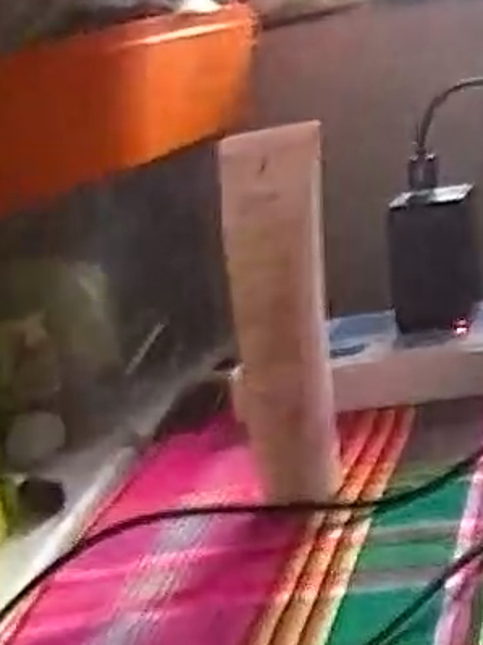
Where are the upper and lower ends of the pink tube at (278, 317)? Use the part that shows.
(267, 127) and (304, 506)
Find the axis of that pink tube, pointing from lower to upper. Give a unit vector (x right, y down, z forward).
[-0.18, -0.97, -0.16]
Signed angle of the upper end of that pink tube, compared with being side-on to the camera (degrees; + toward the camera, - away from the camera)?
10
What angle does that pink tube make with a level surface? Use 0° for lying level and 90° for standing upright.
85 degrees
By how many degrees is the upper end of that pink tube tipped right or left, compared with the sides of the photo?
left by 6 degrees
